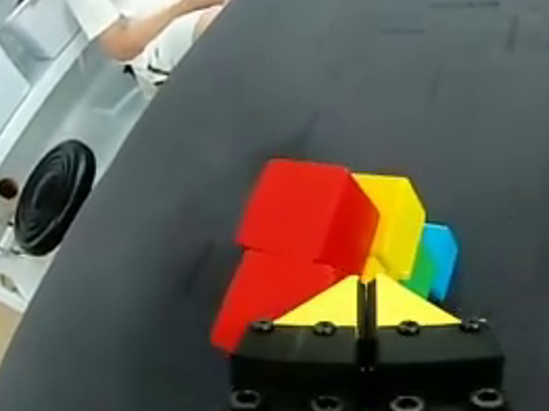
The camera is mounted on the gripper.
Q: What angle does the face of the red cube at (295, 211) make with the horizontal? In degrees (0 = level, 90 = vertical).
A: 3°
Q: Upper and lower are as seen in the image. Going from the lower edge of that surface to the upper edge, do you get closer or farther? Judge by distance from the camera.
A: farther
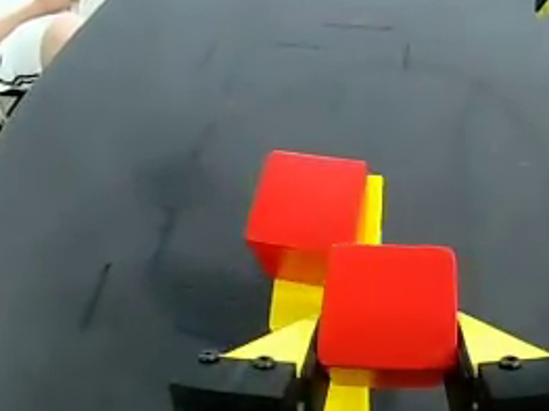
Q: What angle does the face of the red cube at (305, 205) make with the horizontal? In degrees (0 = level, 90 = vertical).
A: 3°
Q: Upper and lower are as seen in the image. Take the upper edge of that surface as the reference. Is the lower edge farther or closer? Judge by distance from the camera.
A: closer
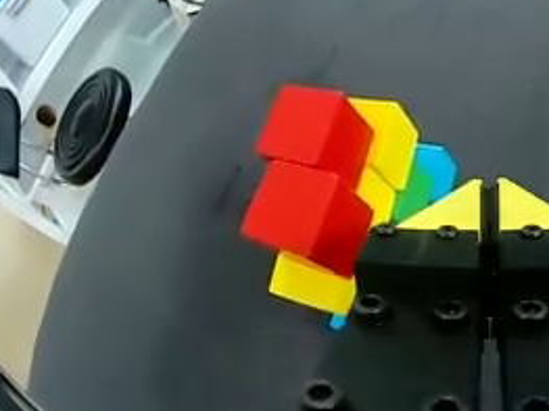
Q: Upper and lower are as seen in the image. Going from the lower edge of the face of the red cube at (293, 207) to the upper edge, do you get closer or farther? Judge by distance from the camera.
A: farther
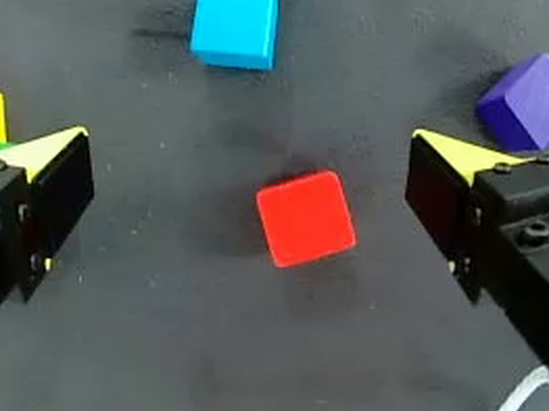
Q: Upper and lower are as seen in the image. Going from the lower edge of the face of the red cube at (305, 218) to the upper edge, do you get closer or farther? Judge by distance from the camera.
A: closer
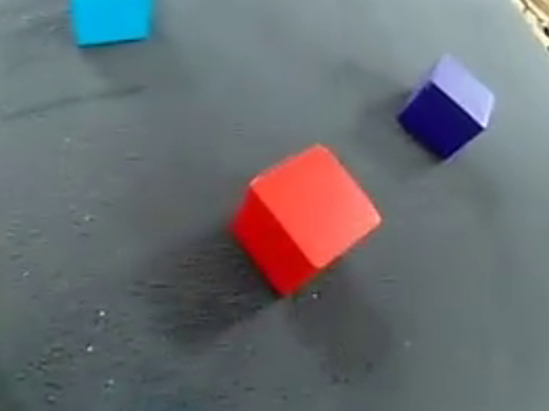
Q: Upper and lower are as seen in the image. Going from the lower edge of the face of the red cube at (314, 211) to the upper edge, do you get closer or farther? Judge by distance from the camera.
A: farther
